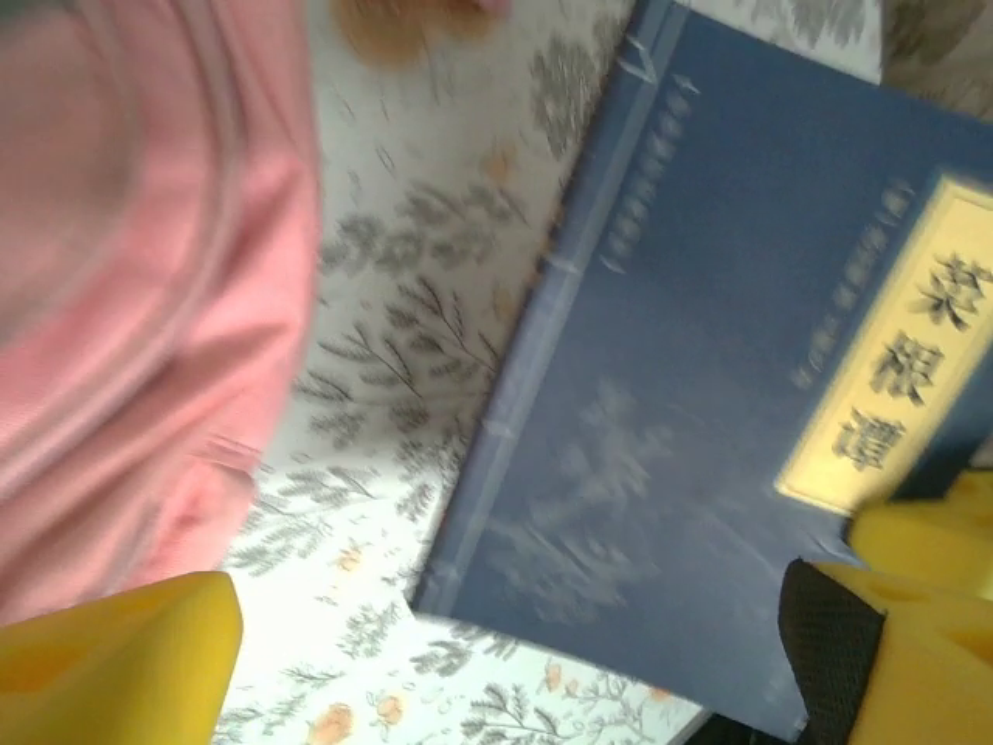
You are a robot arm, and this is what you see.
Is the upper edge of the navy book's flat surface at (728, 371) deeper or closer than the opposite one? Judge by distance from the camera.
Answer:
Closer.
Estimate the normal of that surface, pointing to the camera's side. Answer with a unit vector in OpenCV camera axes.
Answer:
(-0.07, 0.27, -0.96)
